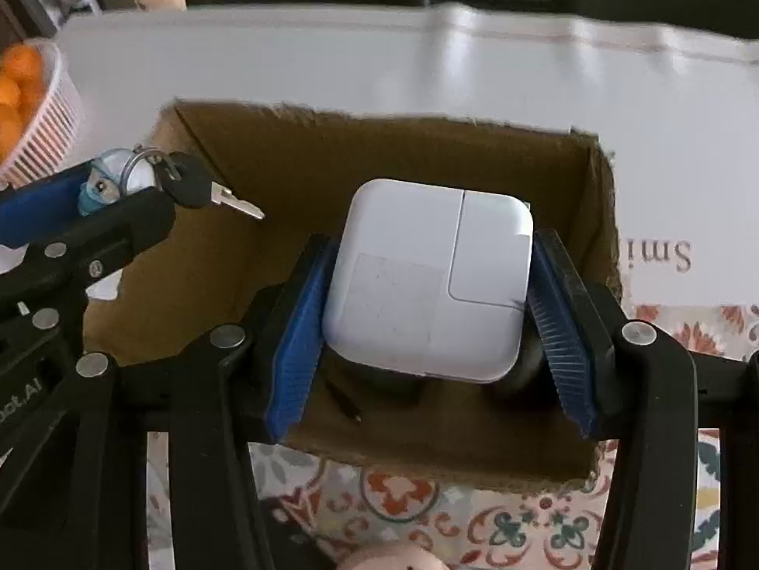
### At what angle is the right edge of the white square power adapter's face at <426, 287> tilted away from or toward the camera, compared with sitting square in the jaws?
0°.

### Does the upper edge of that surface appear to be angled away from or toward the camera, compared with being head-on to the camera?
Away.

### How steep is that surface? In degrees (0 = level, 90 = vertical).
9°.

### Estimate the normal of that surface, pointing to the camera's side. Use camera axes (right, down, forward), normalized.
(-0.10, -0.21, -0.97)

